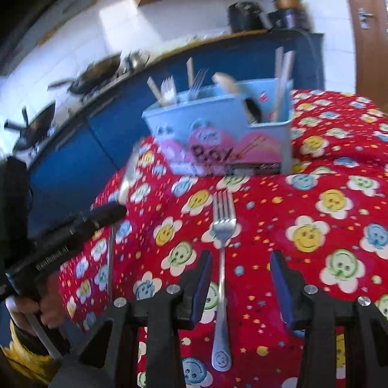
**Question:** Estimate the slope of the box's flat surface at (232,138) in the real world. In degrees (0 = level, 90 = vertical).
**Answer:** 90 deg

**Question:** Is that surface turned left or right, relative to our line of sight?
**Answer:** Left

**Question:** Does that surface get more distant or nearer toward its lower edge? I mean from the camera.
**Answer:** More distant

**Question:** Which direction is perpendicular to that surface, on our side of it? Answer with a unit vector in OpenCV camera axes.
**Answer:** x=-0.31, y=0.75, z=-0.59

